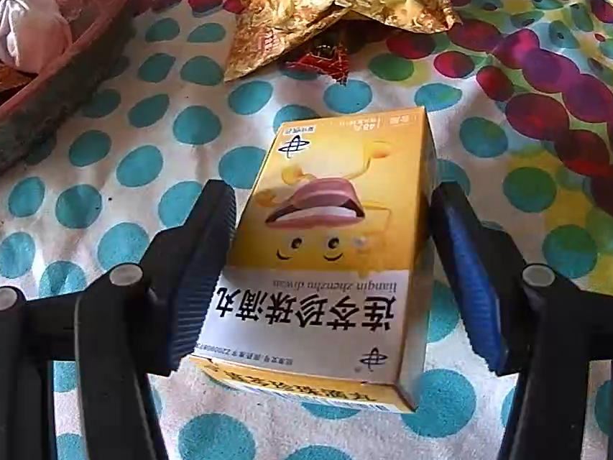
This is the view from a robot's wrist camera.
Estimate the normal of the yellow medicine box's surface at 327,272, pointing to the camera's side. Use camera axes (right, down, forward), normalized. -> (-0.31, -0.53, -0.79)
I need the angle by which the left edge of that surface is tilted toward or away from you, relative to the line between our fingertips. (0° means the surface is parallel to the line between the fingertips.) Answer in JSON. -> {"direction": "away", "degrees": 16}
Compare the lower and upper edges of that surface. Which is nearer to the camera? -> lower
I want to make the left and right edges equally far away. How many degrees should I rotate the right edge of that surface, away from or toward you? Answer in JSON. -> {"turn": "away", "degrees": 18}
